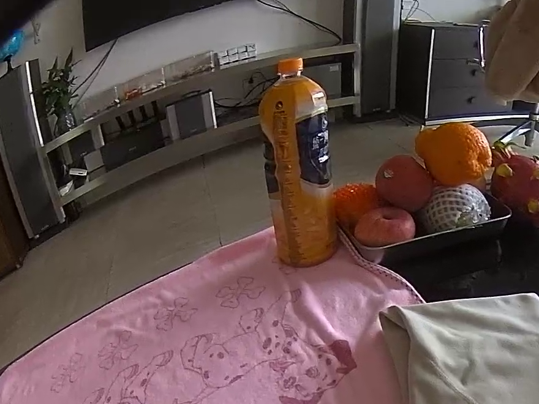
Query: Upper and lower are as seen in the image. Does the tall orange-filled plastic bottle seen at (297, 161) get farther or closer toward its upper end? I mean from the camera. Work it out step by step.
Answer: Ends: upper (292, 58); lower (310, 266)
Axis, lower to upper (right, down, forward): (-0.18, -0.91, -0.37)
Result: closer
